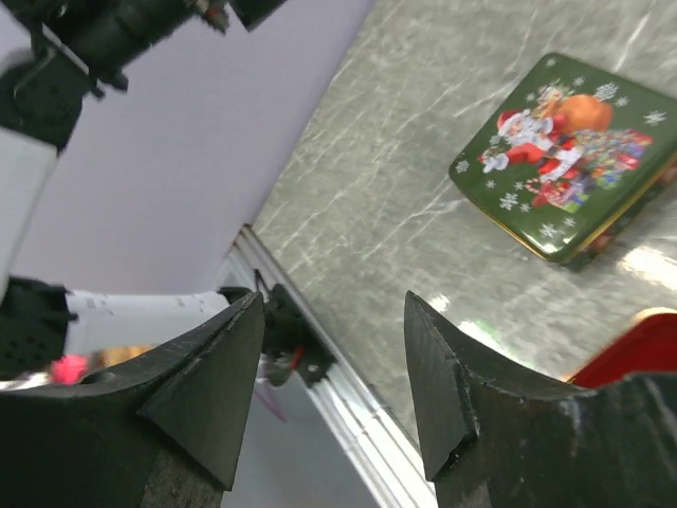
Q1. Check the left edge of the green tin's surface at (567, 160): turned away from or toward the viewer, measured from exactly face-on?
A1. Away from the viewer.

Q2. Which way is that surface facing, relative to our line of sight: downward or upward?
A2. Upward.

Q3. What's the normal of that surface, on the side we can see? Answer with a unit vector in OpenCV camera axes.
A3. x=-0.68, y=-0.26, z=-0.69

